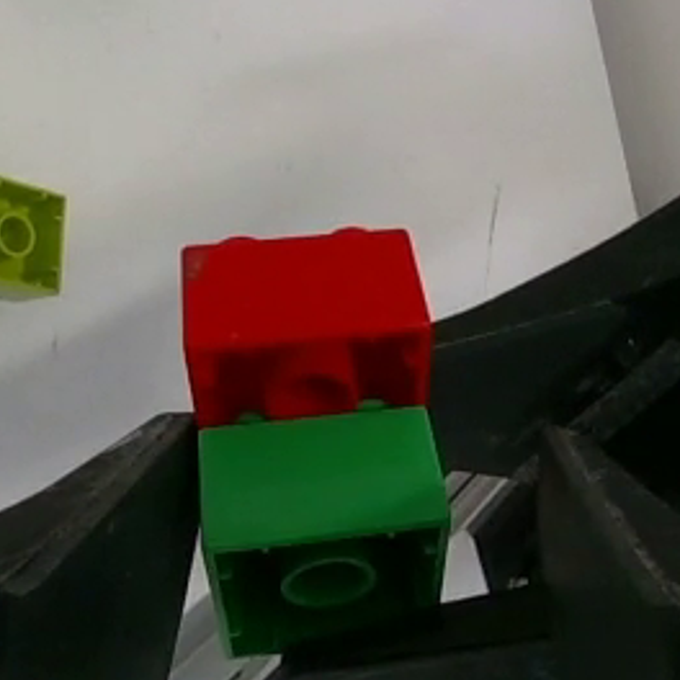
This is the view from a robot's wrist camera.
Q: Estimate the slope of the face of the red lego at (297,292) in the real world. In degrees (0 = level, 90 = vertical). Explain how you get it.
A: Normal (right, down, forward): (-0.02, -0.71, -0.70)
Up: (0.79, -0.09, -0.60)
Result: 62 deg
